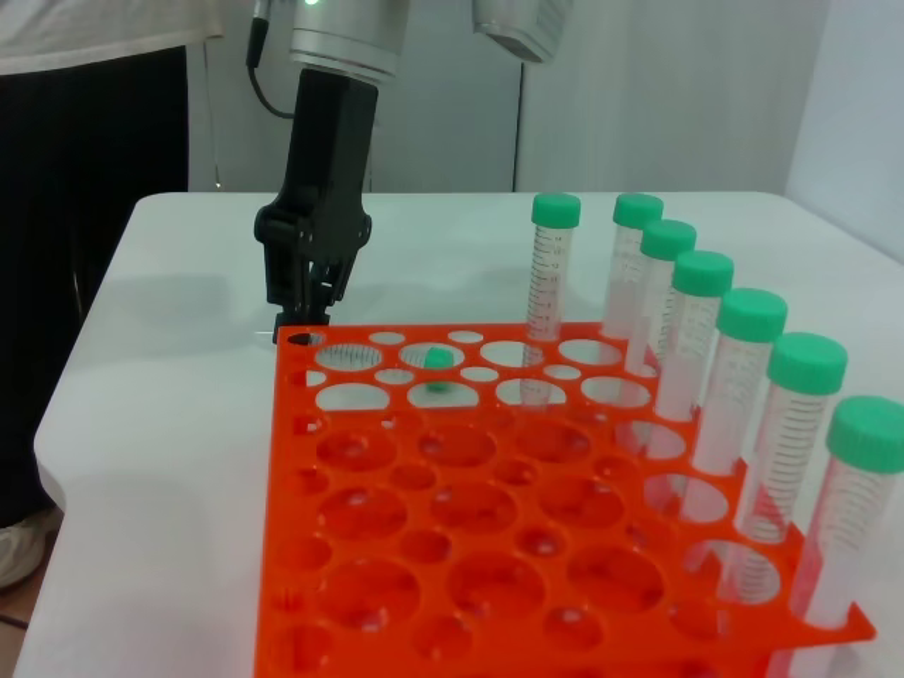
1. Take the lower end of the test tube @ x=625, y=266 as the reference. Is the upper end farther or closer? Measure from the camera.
closer
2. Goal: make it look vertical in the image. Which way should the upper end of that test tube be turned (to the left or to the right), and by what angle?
turn it left by 5 degrees
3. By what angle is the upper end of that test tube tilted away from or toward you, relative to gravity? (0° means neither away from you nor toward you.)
away by 7 degrees
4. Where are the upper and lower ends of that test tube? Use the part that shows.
x=633, y=193 and x=619, y=339
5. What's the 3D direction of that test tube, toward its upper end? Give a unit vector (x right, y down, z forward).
x=0.02, y=-0.95, z=-0.32
